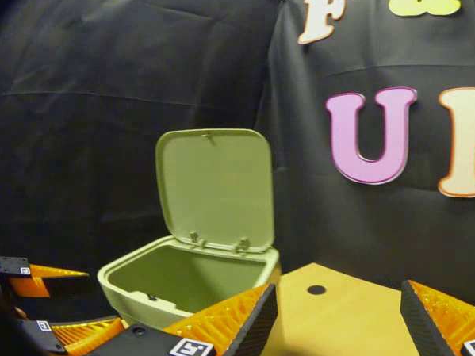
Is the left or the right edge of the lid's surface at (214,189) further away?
the left edge

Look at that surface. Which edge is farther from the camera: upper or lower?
the lower edge

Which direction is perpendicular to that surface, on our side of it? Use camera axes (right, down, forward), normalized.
(-0.40, 0.20, -0.89)

